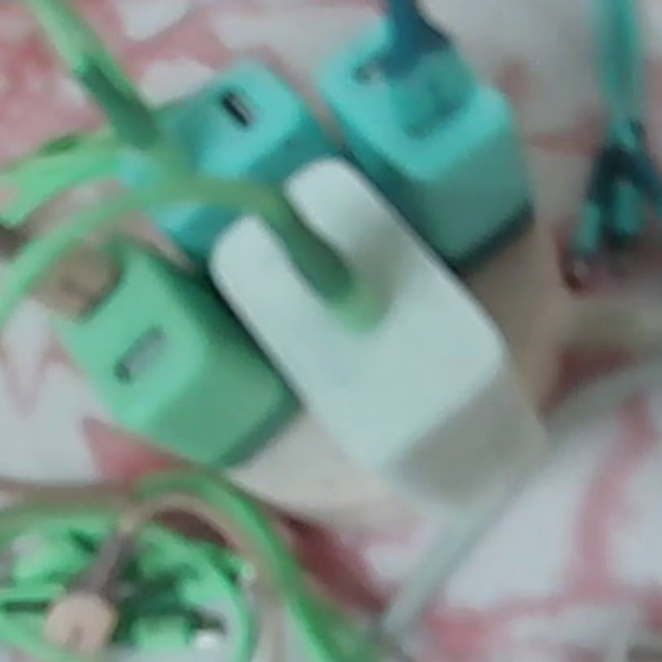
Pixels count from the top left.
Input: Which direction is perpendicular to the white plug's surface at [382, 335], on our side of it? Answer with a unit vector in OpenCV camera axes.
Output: [-0.29, -0.27, -0.92]
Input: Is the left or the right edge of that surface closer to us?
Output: The right edge
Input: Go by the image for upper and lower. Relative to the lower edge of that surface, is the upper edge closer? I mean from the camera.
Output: No
